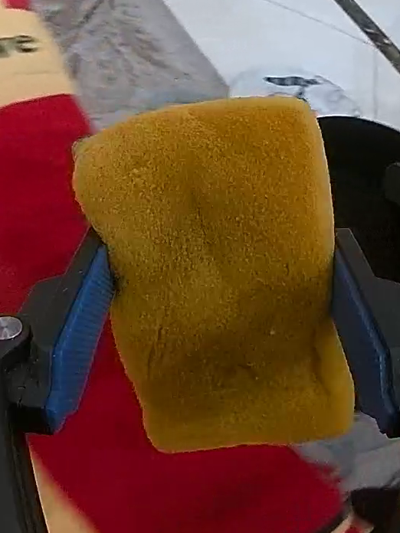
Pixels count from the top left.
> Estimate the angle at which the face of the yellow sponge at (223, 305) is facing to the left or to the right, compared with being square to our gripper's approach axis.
to the left by 2 degrees
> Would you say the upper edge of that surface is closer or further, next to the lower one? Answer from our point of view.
closer
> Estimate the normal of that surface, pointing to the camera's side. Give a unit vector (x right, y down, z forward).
[-0.06, 0.33, -0.94]
